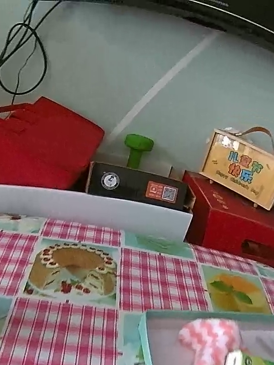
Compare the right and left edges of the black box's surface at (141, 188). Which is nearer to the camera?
Left.
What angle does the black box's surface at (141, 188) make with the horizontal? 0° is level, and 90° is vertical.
70 deg.
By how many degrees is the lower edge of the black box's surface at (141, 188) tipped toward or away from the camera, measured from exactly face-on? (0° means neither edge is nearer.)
4 deg away.
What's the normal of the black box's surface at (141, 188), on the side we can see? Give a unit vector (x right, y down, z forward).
[0.23, 0.05, -0.97]
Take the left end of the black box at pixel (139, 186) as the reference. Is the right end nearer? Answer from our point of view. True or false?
False.
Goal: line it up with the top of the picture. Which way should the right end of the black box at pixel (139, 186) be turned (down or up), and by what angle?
Turn it 13 deg up.
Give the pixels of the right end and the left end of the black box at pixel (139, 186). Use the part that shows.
(190, 199) and (87, 176)
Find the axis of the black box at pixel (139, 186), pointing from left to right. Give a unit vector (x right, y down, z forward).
[0.95, 0.22, 0.24]
